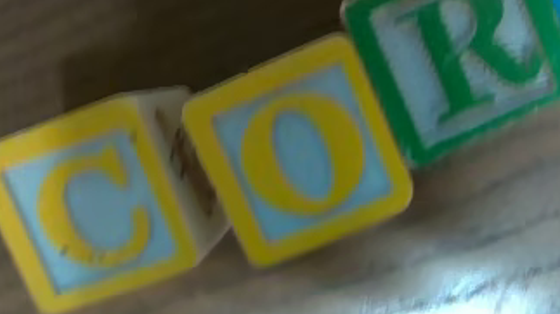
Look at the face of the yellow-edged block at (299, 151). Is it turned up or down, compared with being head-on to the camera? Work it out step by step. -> Normal (right, down, forward): x=-0.16, y=0.19, z=-0.97
Result: down
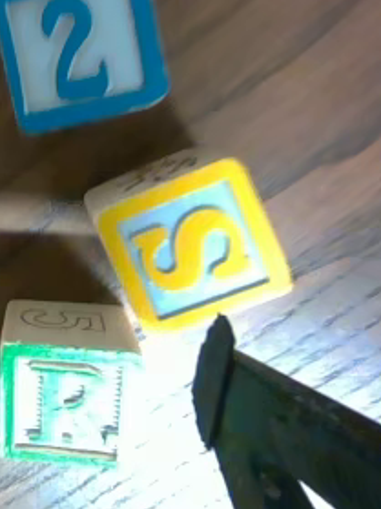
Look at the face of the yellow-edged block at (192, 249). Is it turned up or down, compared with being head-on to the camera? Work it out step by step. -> Normal (right, down, forward): x=0.25, y=0.22, z=-0.94
Result: down
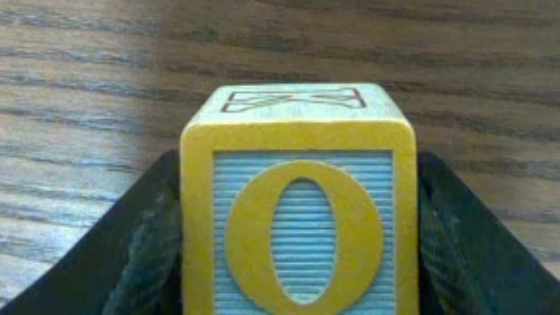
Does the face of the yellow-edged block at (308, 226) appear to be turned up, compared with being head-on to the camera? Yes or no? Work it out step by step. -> Normal (right, down, forward): x=-0.06, y=0.09, z=-0.99
Result: no
